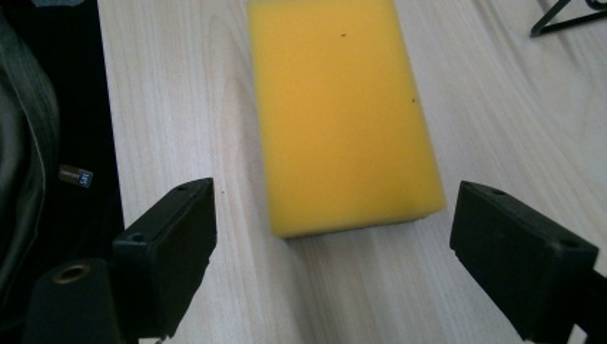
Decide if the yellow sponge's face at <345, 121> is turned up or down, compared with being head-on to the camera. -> Up.
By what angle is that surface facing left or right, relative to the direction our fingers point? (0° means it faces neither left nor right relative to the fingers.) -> 3° left.
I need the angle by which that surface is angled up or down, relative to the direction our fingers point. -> 31° up.
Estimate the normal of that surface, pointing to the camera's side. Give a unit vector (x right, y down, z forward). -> [-0.04, -0.23, -0.97]
